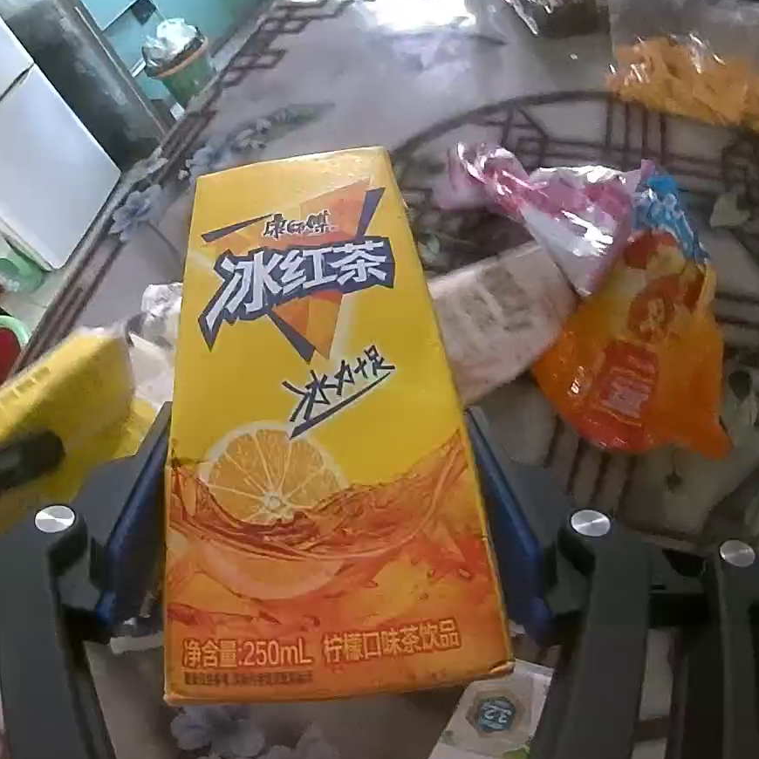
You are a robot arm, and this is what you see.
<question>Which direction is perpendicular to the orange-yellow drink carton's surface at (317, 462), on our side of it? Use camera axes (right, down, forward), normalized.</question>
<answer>x=-0.01, y=-0.47, z=-0.88</answer>
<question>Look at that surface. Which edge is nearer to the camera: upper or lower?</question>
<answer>lower</answer>
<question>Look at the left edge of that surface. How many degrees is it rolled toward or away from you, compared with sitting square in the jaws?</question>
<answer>6 degrees away</answer>
